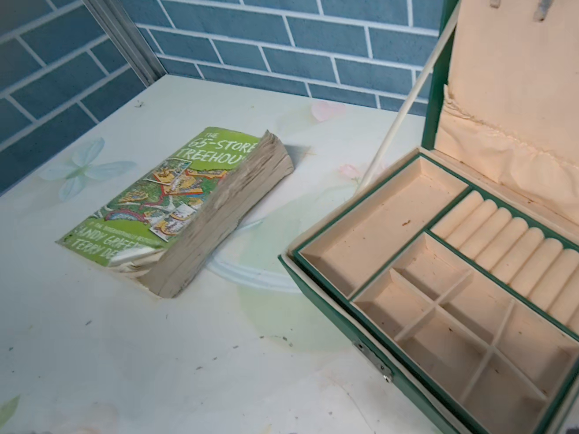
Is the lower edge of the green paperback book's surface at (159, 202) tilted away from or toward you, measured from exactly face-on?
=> Toward.
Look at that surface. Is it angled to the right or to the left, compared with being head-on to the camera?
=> Left.
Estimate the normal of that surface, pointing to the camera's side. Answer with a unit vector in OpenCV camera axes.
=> (-0.38, -0.67, -0.64)
